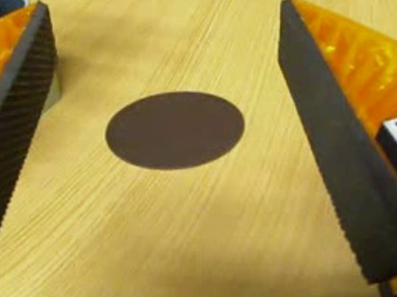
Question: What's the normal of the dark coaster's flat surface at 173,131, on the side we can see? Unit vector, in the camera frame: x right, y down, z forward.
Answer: (-0.10, -0.62, -0.78)

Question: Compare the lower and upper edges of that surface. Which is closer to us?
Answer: the lower edge

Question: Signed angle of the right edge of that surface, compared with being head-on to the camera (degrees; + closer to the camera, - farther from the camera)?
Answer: 10

